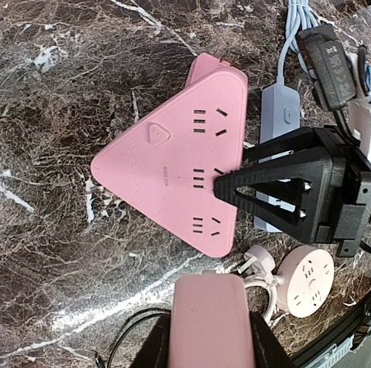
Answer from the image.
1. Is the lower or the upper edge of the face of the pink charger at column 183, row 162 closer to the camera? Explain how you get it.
Normal (right, down, forward): x=-0.20, y=0.47, z=-0.86
Result: the upper edge
